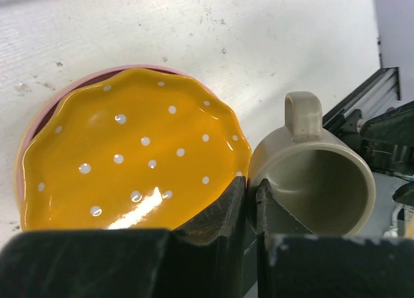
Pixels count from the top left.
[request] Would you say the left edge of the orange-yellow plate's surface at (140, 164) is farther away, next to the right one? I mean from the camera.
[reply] No
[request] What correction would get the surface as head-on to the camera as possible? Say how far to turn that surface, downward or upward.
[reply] Turn it up by 8 degrees
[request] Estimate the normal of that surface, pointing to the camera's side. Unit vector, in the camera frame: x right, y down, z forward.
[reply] [0.46, 0.08, -0.88]
